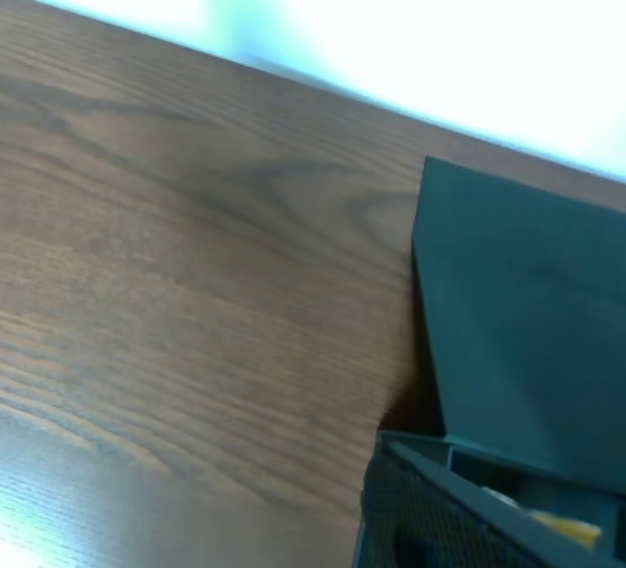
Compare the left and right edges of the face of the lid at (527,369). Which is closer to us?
Left
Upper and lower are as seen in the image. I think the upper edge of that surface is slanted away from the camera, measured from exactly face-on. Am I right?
Yes
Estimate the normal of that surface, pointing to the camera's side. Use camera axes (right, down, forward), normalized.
x=0.46, y=-0.57, z=-0.68
